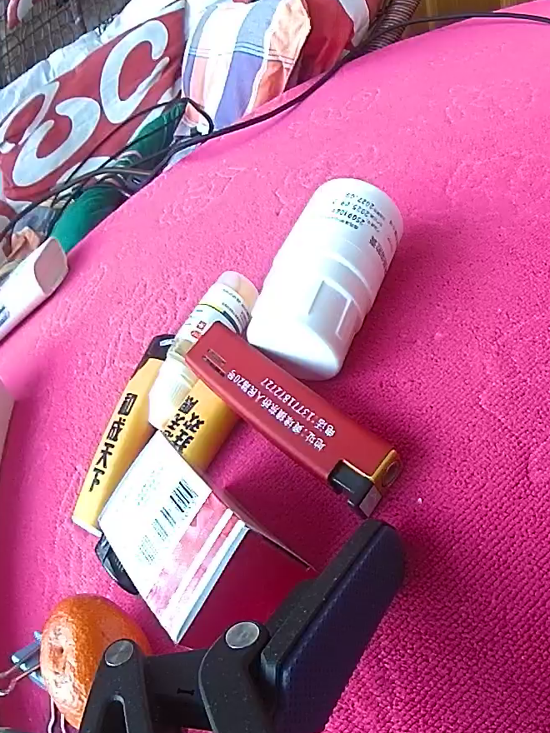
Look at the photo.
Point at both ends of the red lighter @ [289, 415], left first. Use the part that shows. [199, 333] and [387, 490]
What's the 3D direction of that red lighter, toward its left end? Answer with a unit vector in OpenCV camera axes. (-0.61, -0.46, 0.64)
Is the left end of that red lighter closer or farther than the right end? farther
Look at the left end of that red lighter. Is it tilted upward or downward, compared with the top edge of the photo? up
